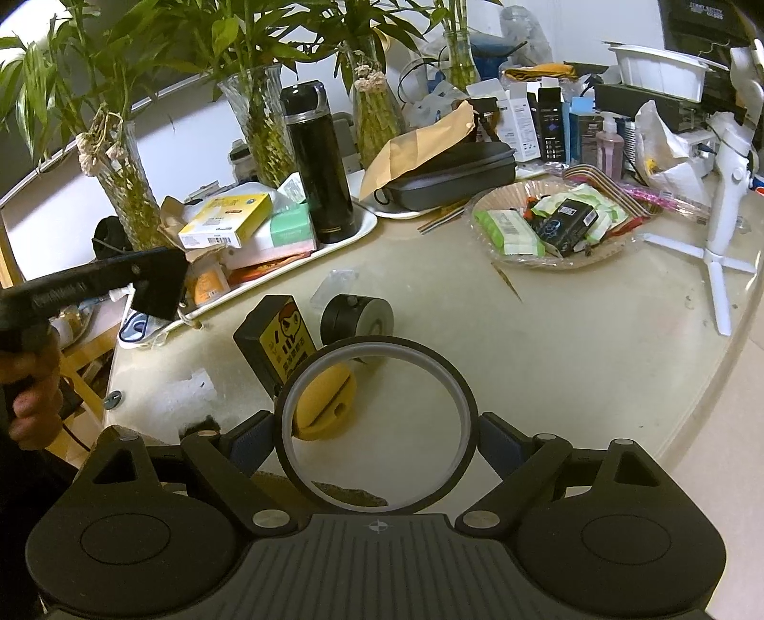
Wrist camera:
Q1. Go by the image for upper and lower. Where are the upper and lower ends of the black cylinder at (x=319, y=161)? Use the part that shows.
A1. (x=300, y=83) and (x=339, y=241)

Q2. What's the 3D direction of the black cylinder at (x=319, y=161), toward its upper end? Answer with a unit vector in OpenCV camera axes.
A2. x=-0.16, y=-0.79, z=-0.60

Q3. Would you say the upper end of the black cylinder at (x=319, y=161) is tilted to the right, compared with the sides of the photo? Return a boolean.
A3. false

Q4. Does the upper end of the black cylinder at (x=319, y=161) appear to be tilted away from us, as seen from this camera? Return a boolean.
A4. false

